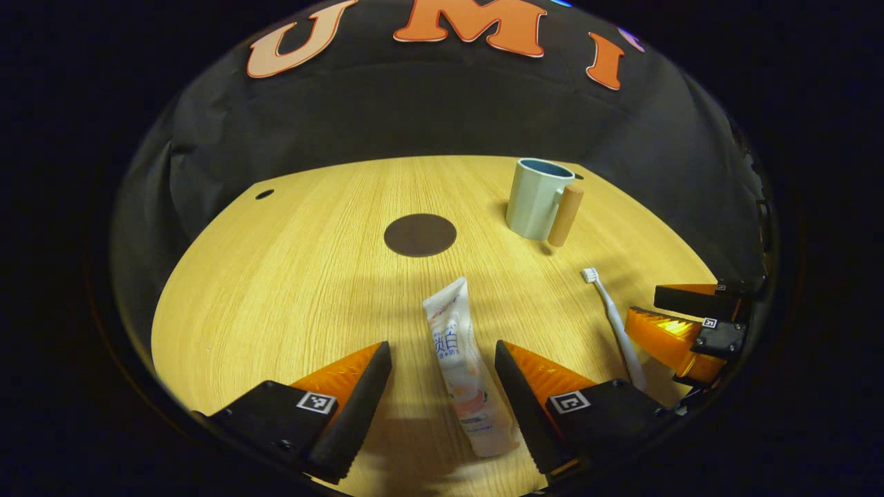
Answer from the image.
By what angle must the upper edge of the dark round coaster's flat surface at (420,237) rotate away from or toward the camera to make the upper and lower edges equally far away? Turn it toward the camera by 49°.
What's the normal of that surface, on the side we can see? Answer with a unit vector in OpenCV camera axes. (0.02, -0.71, -0.70)
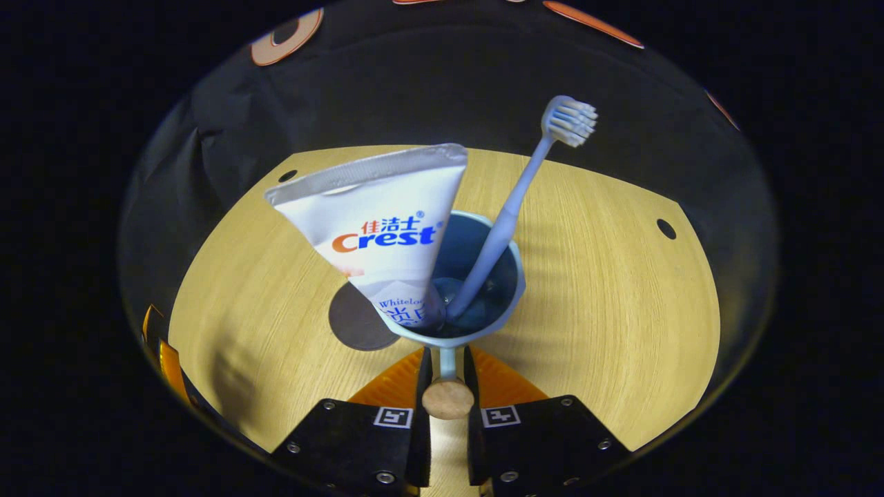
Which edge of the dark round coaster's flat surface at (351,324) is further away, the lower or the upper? Upper.
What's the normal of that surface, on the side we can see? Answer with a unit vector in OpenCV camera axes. (0.04, -0.59, -0.81)
